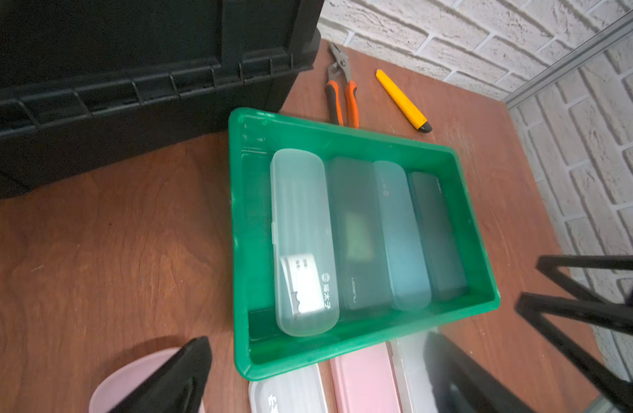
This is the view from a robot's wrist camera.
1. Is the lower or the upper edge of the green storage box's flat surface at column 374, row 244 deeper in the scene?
upper
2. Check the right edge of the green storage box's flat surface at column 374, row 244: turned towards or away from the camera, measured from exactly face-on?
away
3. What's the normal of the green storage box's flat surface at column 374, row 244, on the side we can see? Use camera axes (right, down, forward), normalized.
x=0.37, y=-0.32, z=-0.87
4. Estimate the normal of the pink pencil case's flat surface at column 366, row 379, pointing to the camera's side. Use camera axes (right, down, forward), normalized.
x=0.38, y=-0.30, z=-0.88
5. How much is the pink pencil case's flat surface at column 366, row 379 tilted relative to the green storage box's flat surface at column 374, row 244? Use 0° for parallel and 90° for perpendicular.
1 deg
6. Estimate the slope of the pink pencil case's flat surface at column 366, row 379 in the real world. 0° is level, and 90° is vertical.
2 deg
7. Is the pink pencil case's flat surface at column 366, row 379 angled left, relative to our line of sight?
no
